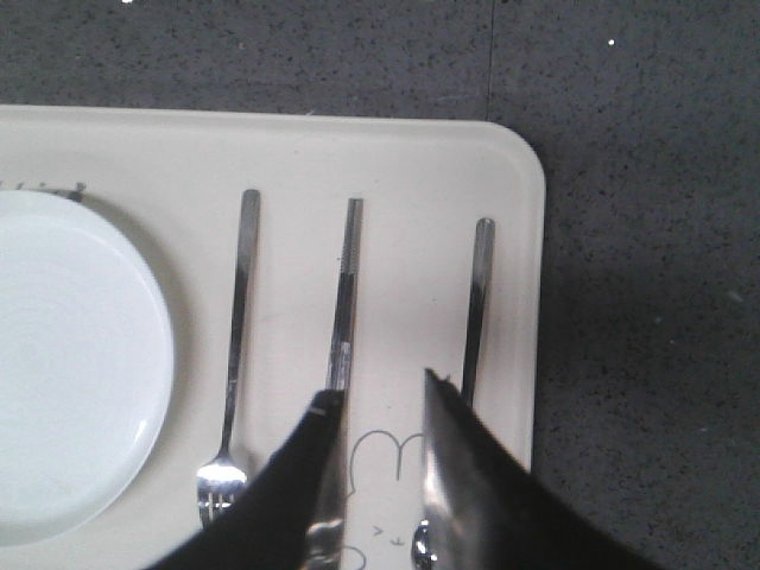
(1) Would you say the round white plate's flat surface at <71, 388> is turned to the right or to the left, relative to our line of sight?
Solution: To the left
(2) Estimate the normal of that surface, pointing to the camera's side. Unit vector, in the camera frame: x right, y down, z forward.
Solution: (-0.11, -0.09, -0.99)
